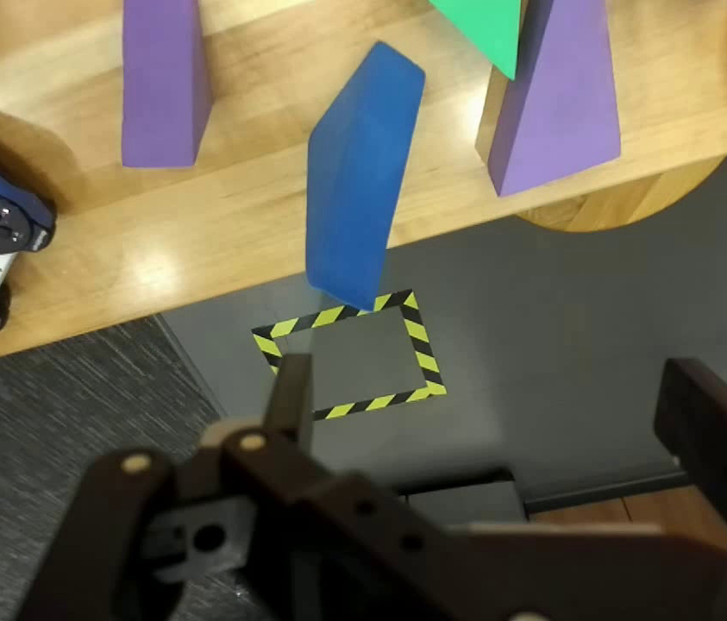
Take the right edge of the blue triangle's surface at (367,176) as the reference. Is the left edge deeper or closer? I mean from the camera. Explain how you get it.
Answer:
Normal (right, down, forward): x=0.38, y=-0.40, z=-0.84
Result: closer
